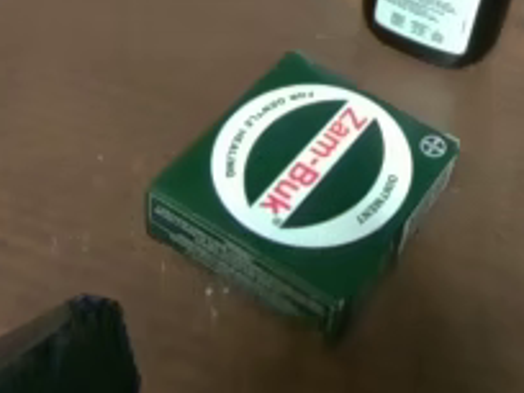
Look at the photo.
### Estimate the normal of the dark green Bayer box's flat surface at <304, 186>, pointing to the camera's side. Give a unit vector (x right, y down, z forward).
(0.00, -0.47, -0.88)

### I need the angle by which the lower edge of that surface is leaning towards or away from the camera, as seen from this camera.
Towards the camera by 29°

